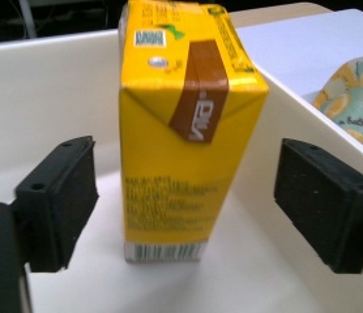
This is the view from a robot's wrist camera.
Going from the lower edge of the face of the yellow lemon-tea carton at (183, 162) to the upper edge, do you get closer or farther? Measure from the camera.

Closer

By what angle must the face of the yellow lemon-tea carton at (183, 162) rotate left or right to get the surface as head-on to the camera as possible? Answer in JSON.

{"turn": "left", "degrees": 6}

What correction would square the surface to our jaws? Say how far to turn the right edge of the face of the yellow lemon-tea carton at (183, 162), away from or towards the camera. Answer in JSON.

{"turn": "towards", "degrees": 2}

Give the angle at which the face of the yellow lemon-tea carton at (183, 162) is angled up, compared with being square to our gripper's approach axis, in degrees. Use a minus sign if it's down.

-23

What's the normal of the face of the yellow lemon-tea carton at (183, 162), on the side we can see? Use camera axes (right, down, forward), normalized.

(0.07, 0.66, -0.75)

